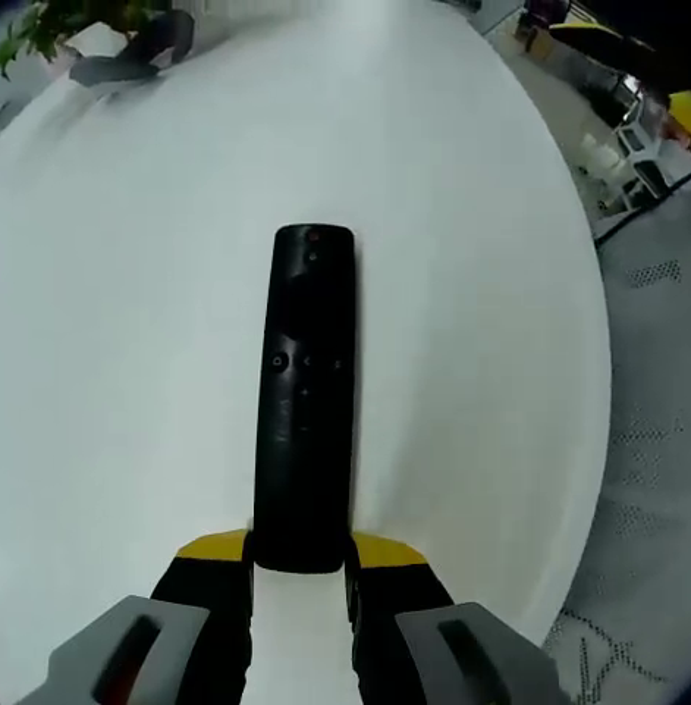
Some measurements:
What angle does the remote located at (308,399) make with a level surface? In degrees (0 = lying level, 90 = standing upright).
2°
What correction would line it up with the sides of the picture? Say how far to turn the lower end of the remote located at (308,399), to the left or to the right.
turn it right by 2°
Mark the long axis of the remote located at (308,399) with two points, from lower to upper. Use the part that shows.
(301,573) and (314,224)
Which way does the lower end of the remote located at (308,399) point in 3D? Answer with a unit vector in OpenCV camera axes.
[-0.02, 0.98, -0.21]
